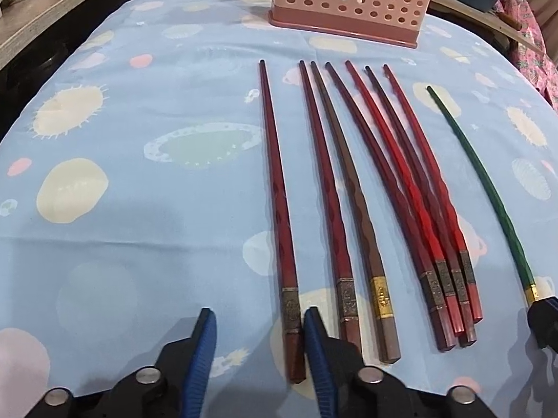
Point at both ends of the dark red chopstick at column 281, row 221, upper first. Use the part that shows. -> column 261, row 60 and column 297, row 382
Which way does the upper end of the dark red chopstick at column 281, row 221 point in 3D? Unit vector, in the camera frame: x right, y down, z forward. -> [-0.09, -0.81, 0.58]
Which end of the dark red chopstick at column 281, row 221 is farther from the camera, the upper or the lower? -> upper
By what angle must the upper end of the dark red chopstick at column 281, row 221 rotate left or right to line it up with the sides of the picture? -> turn it right by 6 deg
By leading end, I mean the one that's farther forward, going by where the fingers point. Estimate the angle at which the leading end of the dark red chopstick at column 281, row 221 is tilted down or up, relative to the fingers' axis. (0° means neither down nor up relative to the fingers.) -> up by 43 deg
